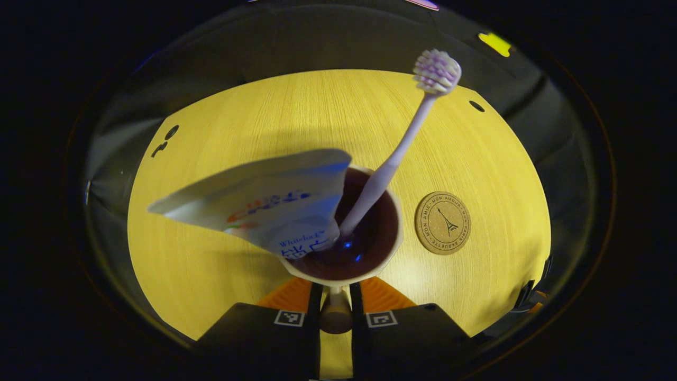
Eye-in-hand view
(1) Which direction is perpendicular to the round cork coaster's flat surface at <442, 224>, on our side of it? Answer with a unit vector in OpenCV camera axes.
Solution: [0.03, -0.33, -0.95]
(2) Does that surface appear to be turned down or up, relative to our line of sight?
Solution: up
